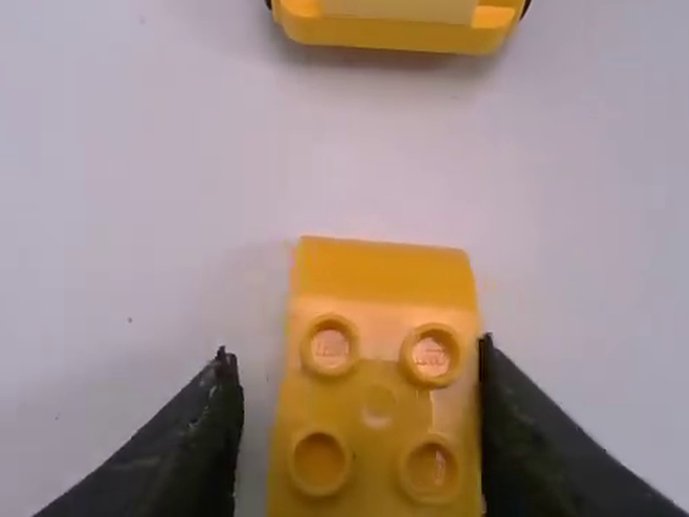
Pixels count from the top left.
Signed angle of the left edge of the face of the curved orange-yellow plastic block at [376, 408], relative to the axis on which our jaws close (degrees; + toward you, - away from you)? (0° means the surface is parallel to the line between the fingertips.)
-1
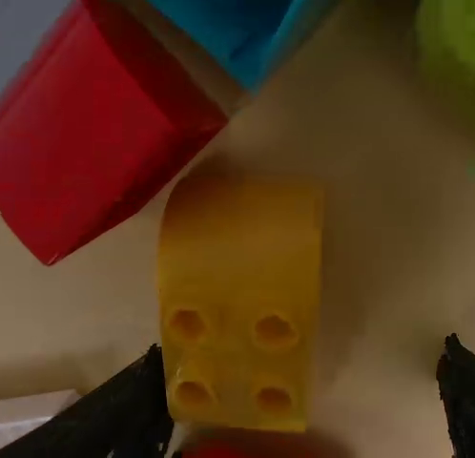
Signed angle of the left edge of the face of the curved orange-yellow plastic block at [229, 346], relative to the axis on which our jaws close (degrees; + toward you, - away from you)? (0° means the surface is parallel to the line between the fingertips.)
-3
